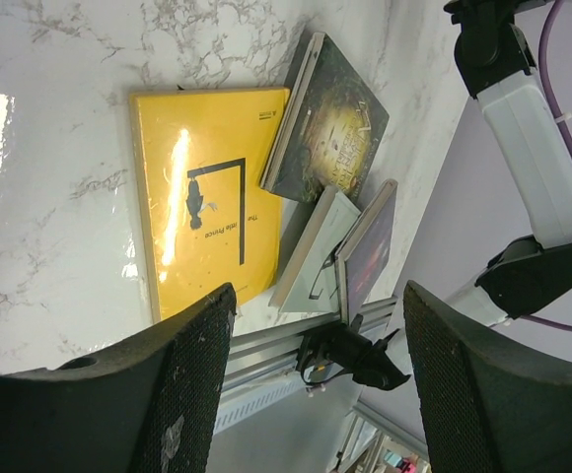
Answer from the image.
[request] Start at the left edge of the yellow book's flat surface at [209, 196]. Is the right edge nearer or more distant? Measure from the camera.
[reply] more distant
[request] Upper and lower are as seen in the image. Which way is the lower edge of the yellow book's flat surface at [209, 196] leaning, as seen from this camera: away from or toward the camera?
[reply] away from the camera
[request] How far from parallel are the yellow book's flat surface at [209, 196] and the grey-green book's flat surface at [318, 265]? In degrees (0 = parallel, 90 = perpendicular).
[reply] 8°
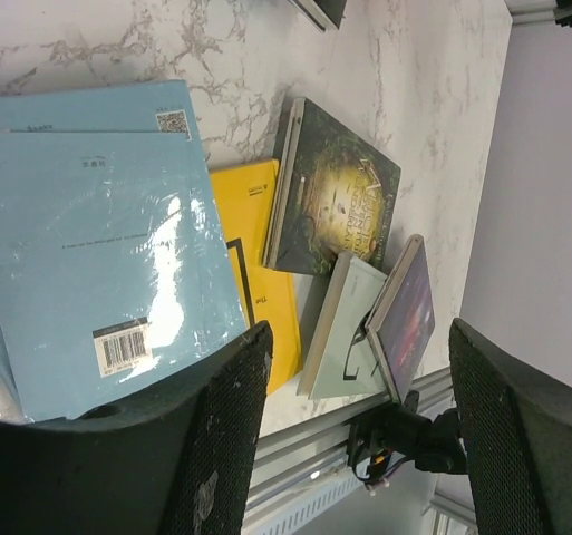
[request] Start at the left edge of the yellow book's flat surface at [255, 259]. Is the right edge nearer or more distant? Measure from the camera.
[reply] more distant
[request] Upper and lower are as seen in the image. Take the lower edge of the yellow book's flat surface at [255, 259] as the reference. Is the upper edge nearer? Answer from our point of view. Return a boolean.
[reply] true
